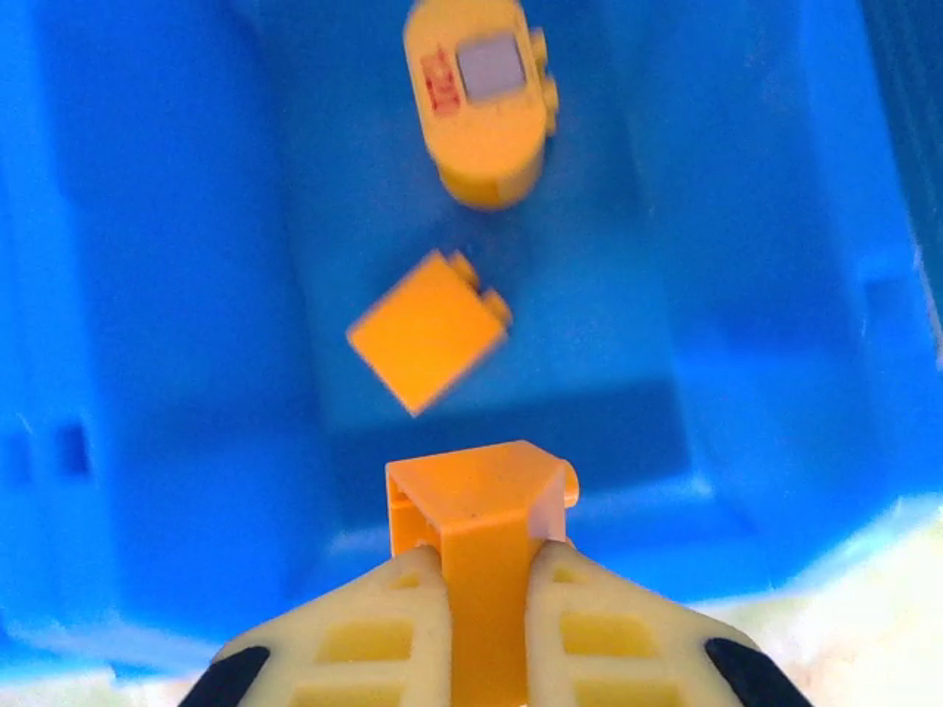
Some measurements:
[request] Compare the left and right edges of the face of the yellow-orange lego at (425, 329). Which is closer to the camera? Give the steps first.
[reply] Normal (right, down, forward): [-0.09, -0.02, -1.00]
Result: Right
